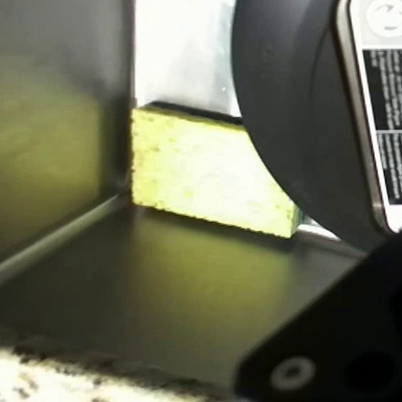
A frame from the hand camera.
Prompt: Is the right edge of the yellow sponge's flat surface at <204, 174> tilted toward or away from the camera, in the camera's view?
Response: Toward.

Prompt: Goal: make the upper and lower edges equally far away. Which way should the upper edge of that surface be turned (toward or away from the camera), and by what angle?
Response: Turn it 23 degrees away from the camera.

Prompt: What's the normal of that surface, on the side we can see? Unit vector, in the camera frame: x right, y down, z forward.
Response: x=-0.52, y=0.36, z=-0.77

